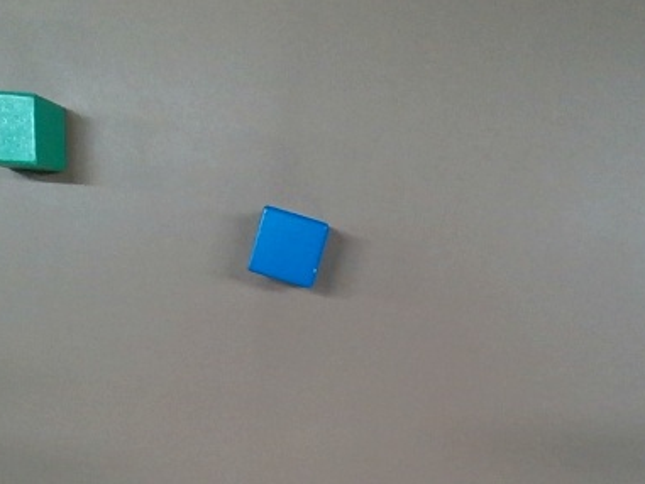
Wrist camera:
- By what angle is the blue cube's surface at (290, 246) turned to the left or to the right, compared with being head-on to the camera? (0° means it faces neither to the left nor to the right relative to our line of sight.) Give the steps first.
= Normal (right, down, forward): [-0.06, -0.05, -1.00]
Result: to the left by 6 degrees
